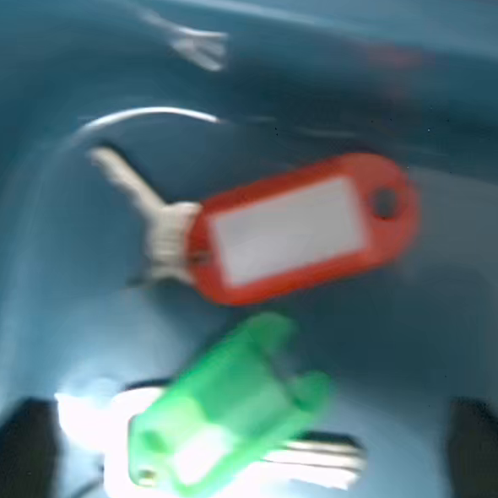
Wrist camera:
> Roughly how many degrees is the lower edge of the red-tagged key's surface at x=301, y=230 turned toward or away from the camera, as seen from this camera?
7° away from the camera
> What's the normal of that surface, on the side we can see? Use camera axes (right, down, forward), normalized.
(-0.04, 0.15, -0.99)
